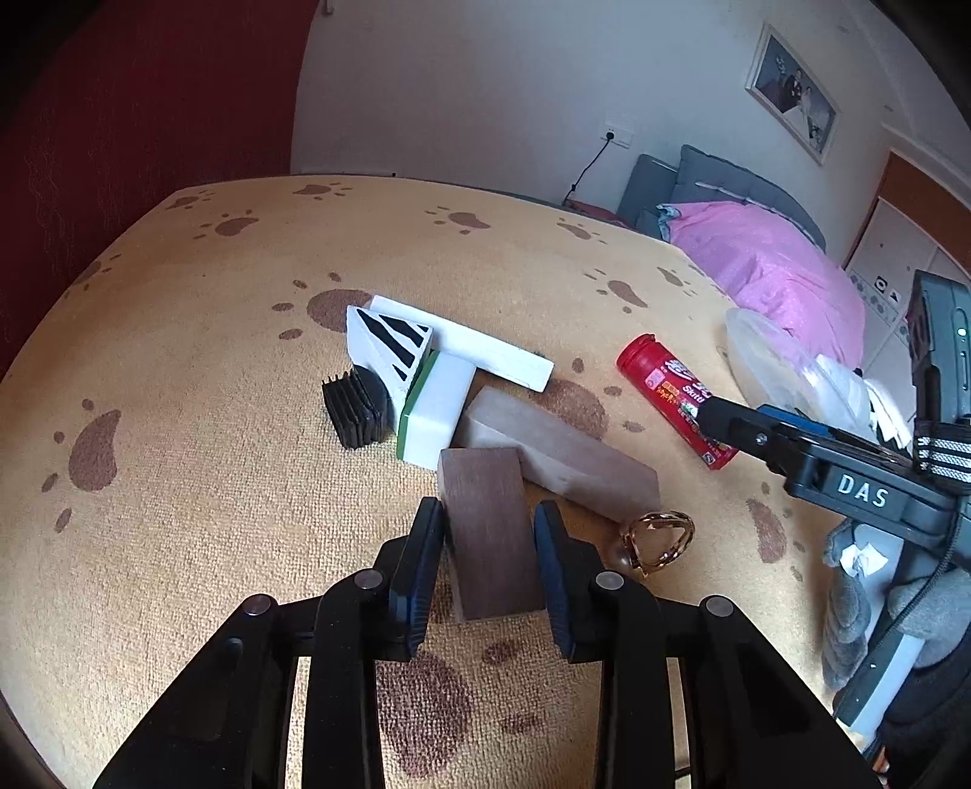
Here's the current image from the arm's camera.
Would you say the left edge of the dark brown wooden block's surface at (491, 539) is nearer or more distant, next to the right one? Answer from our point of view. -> Nearer
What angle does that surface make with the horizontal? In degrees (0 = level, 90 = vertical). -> 5°
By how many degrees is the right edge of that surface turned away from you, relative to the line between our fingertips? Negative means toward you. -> 10
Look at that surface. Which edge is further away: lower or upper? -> Upper
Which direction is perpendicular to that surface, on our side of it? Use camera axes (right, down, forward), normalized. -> (0.18, -0.67, -0.72)
